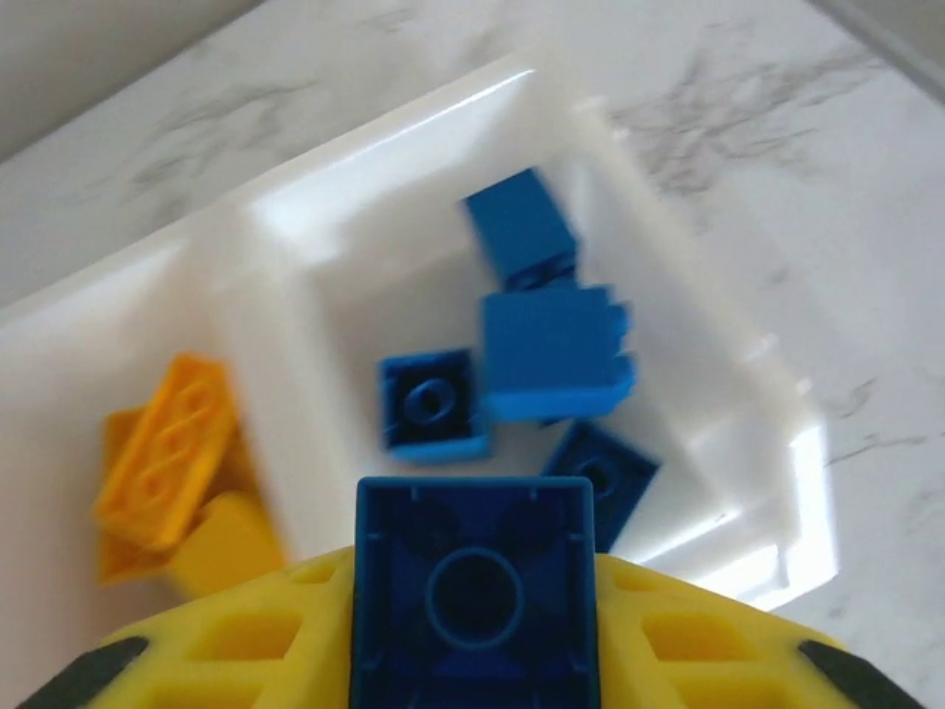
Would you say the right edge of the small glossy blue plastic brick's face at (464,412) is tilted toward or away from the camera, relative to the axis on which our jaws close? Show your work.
Normal (right, down, forward): (-0.16, -0.35, -0.92)
Line between the fingertips: (1.00, 0.00, -0.01)
Result: toward

